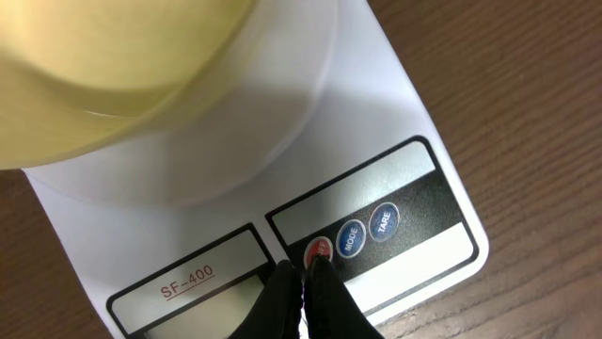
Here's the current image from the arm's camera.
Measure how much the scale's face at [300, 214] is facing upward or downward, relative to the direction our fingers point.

up by 22 degrees

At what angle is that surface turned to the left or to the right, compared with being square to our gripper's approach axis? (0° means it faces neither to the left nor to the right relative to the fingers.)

0 degrees

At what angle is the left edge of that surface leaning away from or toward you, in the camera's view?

0 degrees

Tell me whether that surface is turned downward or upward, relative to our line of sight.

down

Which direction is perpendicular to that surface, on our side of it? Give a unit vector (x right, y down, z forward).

x=0.00, y=0.08, z=-1.00

